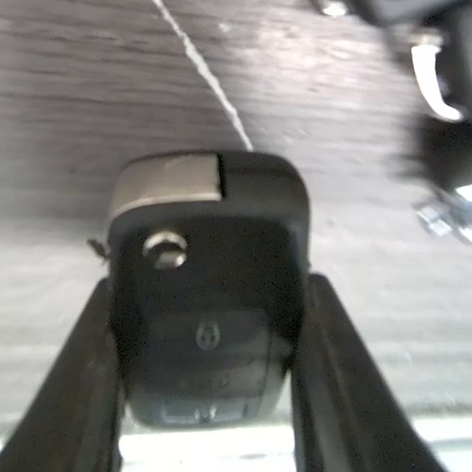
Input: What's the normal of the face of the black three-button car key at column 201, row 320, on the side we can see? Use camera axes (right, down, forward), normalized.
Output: x=0.13, y=0.61, z=-0.78
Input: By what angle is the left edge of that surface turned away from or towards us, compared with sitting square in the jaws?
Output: 4° towards
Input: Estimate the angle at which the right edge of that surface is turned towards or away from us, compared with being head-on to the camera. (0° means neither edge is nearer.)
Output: 5° away
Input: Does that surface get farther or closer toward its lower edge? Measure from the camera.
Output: Farther
